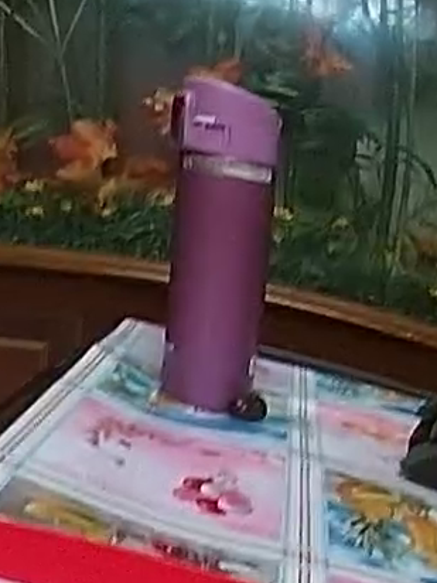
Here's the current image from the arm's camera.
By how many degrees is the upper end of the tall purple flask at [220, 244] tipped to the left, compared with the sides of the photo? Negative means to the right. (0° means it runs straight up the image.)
-5
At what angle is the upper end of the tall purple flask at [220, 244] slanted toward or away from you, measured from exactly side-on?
5° toward me
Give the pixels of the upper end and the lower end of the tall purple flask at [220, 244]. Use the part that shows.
[229, 77] and [202, 414]
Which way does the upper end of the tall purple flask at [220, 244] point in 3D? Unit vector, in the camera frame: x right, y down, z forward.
[0.14, -0.98, -0.14]
